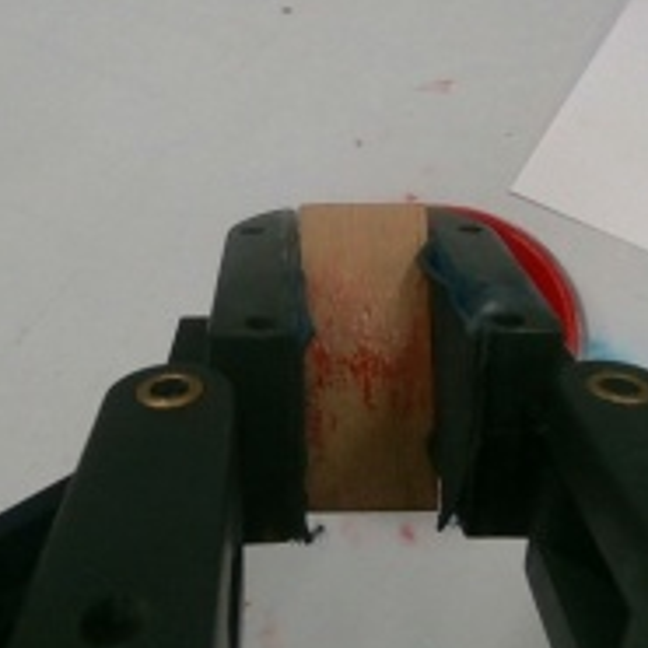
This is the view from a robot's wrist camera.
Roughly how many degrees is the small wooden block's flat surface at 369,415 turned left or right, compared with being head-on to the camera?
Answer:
6° right.
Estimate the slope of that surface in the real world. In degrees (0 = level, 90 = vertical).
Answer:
26°.
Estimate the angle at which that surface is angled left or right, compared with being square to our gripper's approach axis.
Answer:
2° right.
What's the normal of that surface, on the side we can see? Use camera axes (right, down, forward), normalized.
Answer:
[0.04, -0.03, -1.00]
